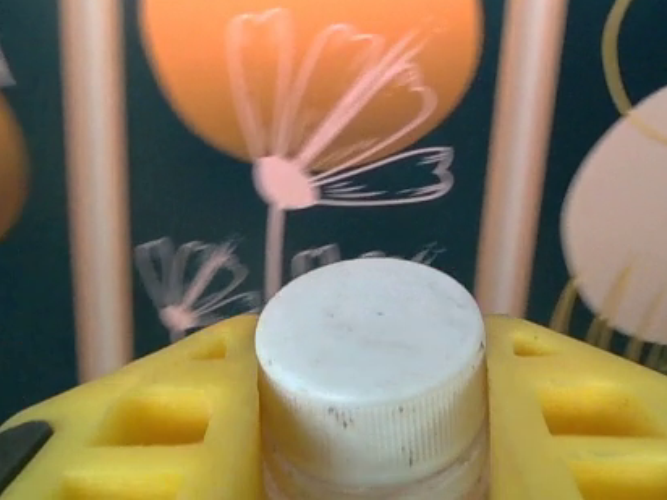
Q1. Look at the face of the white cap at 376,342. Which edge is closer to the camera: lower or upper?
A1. lower

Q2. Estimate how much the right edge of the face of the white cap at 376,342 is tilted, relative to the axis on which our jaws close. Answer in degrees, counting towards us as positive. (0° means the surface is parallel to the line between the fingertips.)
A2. -2

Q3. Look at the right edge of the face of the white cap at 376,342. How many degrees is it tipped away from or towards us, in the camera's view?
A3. 3 degrees away

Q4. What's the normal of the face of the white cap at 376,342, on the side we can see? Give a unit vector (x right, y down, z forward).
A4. (0.00, -0.81, -0.58)

